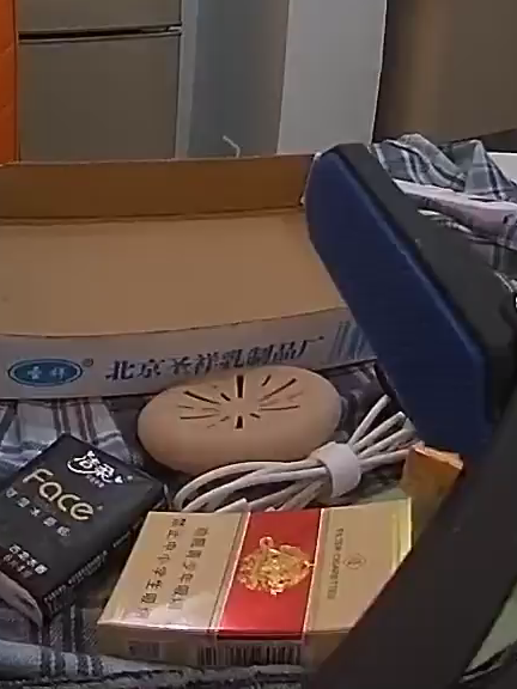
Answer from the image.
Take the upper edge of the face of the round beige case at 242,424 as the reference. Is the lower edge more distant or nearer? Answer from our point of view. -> Nearer.
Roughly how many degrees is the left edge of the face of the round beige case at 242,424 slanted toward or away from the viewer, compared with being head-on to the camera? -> Away by 1°.
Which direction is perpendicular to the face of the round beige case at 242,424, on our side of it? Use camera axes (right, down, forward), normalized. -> [-0.02, -0.90, -0.44]
